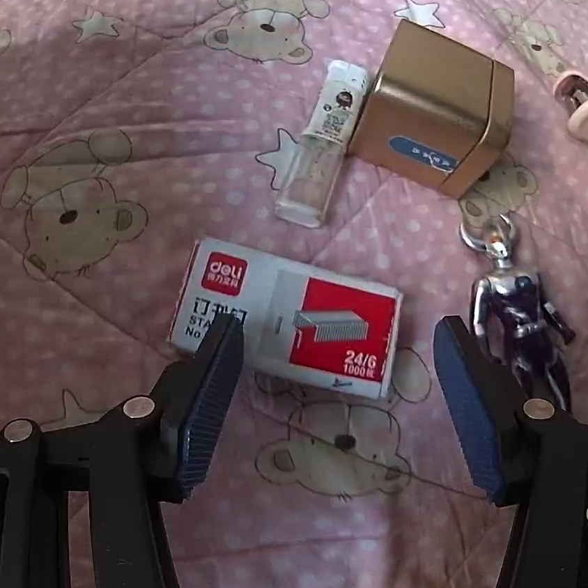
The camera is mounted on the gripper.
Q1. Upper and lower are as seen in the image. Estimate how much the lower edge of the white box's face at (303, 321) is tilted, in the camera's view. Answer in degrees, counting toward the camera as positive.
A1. 11

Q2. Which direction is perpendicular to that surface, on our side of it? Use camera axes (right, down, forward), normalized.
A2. (0.12, -0.25, -0.96)

